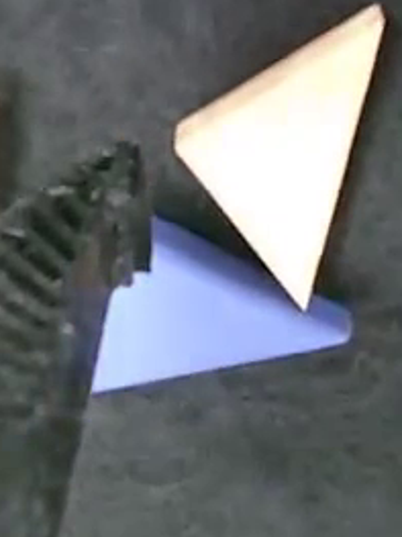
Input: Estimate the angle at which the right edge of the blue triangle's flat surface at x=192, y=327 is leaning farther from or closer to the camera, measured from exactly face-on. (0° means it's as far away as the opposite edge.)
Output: 6 deg closer
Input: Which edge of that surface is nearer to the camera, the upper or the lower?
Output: Upper
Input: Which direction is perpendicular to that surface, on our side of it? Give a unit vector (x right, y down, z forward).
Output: x=-0.07, y=0.65, z=-0.76
